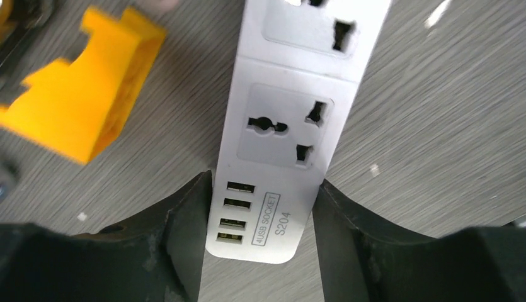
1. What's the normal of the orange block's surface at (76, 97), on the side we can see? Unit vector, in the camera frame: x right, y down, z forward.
[0.01, 0.47, -0.88]
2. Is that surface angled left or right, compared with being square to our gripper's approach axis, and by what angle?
2° right
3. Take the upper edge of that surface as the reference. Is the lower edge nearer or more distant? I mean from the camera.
more distant
